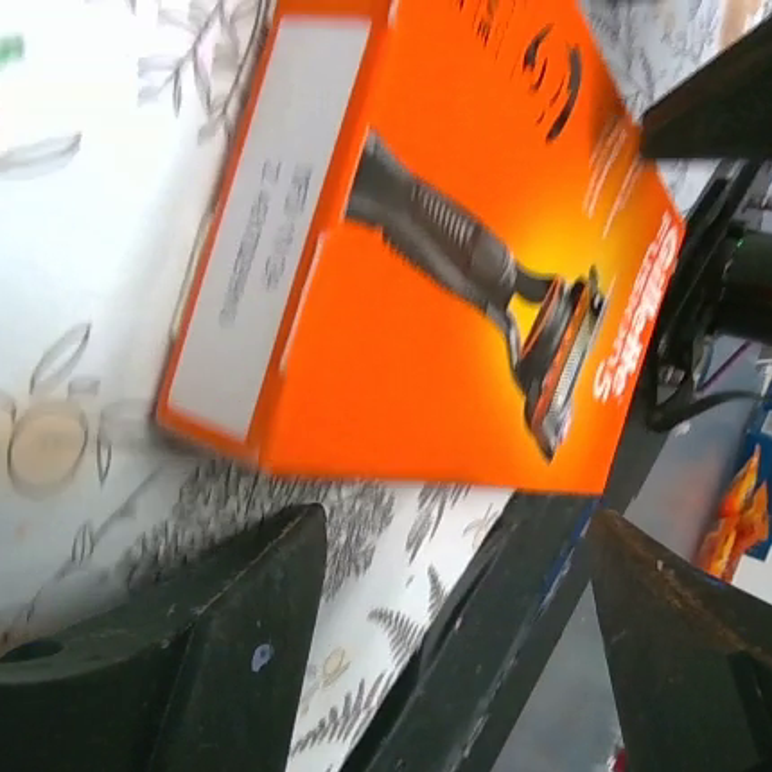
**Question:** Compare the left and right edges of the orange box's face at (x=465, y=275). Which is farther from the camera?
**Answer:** Right.

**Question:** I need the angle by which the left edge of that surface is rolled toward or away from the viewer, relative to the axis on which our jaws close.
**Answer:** 58° toward.

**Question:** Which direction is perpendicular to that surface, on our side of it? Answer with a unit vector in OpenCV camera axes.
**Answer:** [0.79, 0.26, -0.56]

